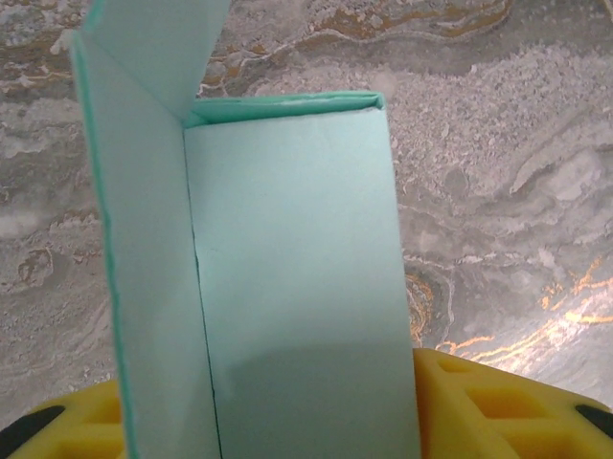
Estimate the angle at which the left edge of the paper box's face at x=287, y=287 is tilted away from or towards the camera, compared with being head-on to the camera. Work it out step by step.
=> Normal (right, down, forward): [0.01, 0.02, -1.00]
Result: away from the camera by 2 deg
